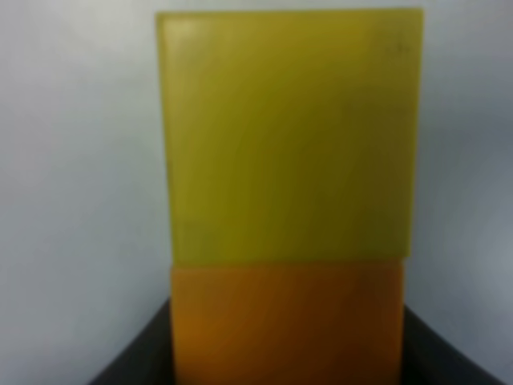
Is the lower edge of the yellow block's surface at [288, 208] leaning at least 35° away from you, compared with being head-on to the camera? no
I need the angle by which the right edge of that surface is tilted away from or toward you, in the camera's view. 5° away
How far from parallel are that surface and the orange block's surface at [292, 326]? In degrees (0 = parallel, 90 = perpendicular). 2°
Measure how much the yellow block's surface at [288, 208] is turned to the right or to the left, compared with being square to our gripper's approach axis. 0°
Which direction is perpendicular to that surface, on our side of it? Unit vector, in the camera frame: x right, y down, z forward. (0.02, 0.26, -0.96)
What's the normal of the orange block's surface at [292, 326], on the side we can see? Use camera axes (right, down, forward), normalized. (0.01, 0.23, -0.97)
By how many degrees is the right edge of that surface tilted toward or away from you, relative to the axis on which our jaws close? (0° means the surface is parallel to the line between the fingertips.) 1° toward
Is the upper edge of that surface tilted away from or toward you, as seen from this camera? toward
